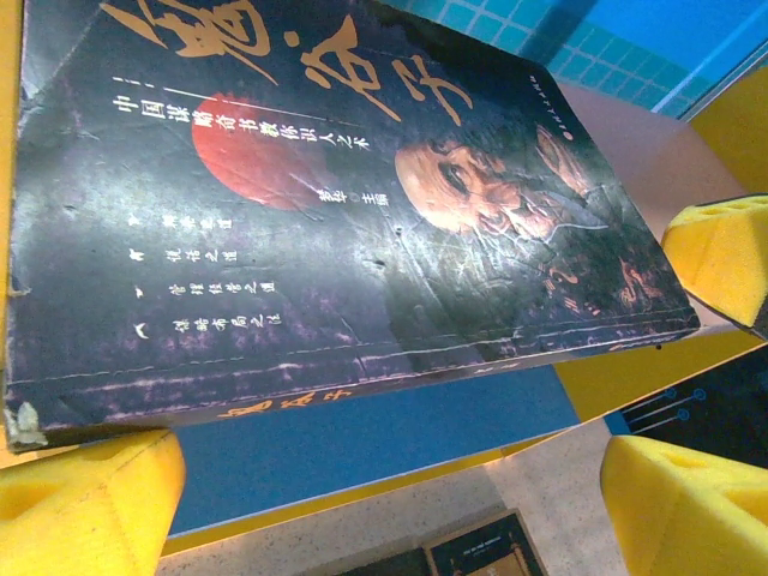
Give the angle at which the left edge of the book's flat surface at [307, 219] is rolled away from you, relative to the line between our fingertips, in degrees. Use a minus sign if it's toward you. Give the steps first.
Normal (right, down, forward): (0.47, -0.47, -0.75)
Line between the fingertips: (1.00, 0.00, -0.02)
Result: -29
